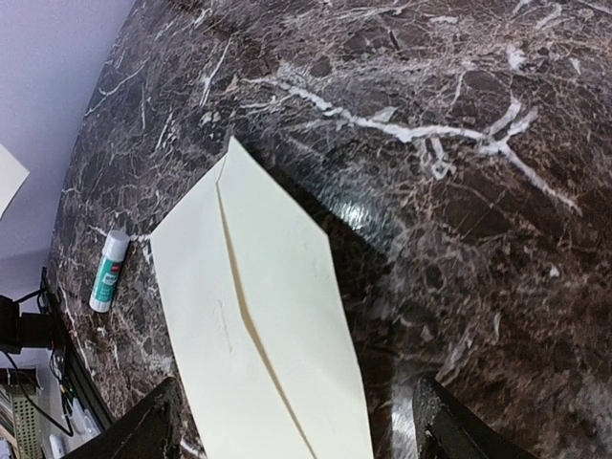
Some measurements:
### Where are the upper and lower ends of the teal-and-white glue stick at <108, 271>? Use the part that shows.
<120, 231> and <98, 312>

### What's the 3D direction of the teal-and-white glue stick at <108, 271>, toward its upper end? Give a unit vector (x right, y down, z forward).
x=0.45, y=-0.88, z=-0.15

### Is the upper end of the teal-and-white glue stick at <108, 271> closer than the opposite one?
yes

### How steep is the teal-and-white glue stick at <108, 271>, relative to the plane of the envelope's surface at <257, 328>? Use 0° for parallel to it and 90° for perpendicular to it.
1°

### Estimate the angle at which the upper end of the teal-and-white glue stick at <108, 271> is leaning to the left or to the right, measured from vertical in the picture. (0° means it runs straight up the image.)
16° to the right

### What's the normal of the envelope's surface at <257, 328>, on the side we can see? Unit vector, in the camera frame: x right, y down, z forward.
x=-0.58, y=-0.15, z=-0.80

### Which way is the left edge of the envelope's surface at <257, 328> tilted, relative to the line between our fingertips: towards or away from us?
away from us

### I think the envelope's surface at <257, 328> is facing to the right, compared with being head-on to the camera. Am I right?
no

